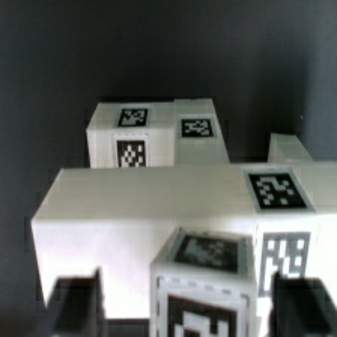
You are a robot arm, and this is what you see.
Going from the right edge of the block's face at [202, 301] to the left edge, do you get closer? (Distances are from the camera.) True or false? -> false
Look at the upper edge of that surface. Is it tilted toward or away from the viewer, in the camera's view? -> toward
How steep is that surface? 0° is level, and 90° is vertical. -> 17°
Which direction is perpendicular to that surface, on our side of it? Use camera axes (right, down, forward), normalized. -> [-0.27, 0.26, -0.93]
